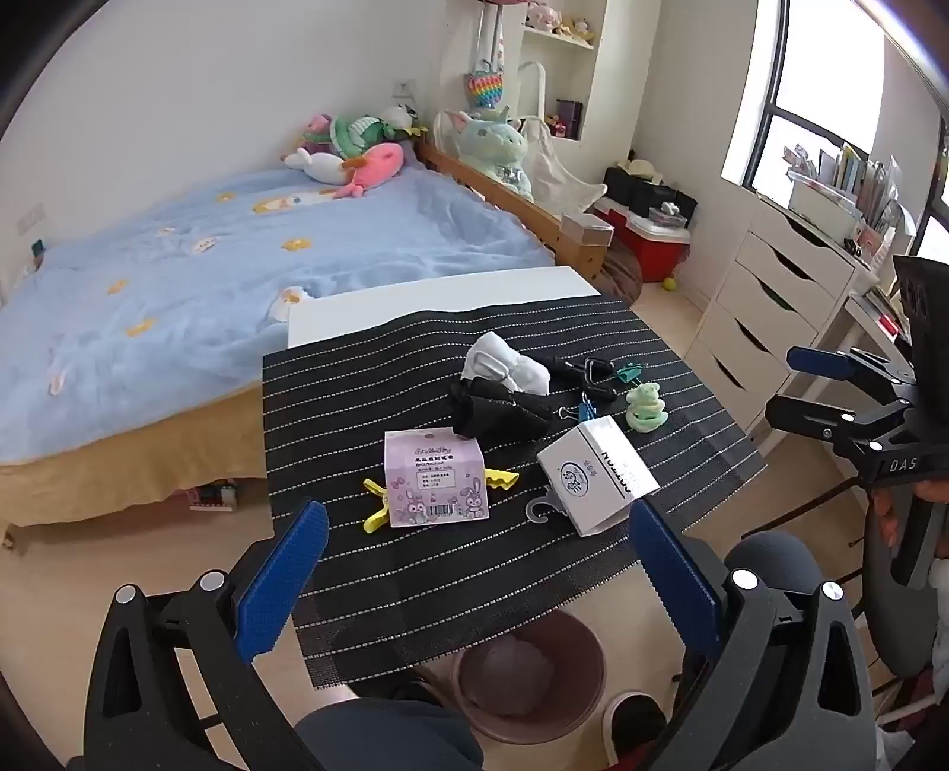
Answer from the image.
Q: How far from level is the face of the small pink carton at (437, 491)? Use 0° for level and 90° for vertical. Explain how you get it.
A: Normal (right, down, forward): [0.16, -0.13, -0.98]
Up: [0.04, -0.69, -0.72]
Result: 37 degrees.
